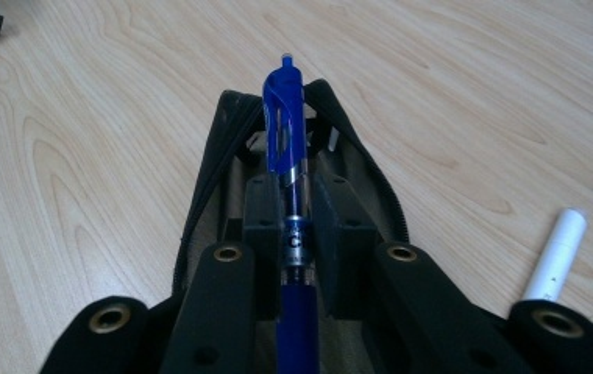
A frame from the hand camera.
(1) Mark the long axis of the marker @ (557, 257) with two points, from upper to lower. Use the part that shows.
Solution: (578, 210) and (536, 303)
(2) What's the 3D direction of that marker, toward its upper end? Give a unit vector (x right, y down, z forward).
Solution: x=0.61, y=-0.68, z=0.42
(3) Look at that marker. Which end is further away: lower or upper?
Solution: upper
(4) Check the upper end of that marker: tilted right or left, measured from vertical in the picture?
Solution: right
